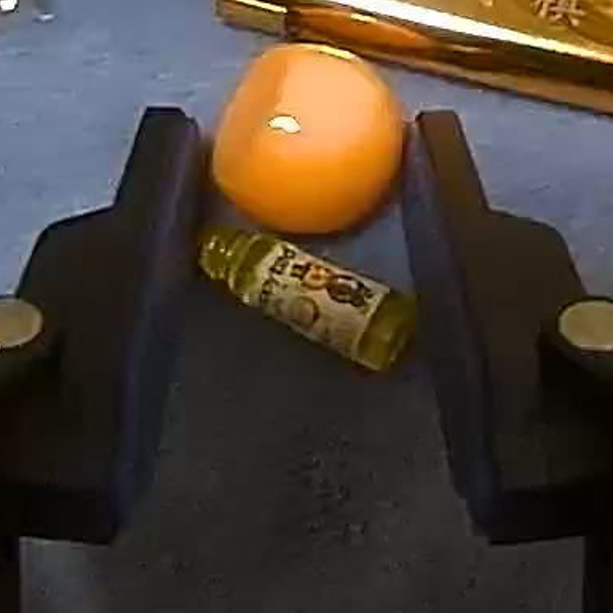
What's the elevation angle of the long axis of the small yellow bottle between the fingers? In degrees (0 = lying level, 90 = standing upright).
3°
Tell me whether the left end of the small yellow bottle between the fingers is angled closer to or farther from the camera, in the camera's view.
farther
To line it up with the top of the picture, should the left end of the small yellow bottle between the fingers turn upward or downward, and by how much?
turn it down by 27°
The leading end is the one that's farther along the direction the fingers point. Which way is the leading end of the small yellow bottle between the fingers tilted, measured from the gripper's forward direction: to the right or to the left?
left
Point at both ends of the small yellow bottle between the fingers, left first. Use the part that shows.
column 200, row 240 and column 407, row 345
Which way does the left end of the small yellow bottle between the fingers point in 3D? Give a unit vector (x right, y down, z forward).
x=-0.86, y=-0.46, z=0.22
